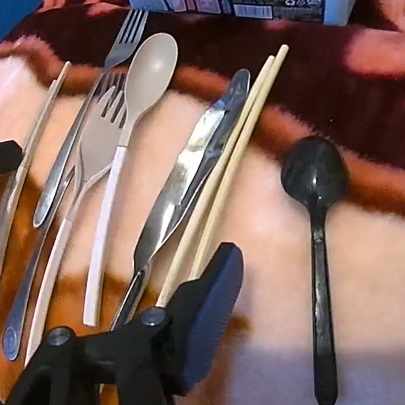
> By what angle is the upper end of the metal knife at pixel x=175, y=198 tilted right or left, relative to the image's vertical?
right by 27 degrees
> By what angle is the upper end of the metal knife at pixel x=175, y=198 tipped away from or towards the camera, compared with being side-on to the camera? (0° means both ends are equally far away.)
away by 17 degrees
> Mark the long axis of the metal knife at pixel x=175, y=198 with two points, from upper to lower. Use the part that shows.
x=249, y=71 and x=115, y=330
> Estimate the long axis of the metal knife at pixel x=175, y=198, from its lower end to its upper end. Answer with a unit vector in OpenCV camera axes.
[0.44, -0.85, 0.28]
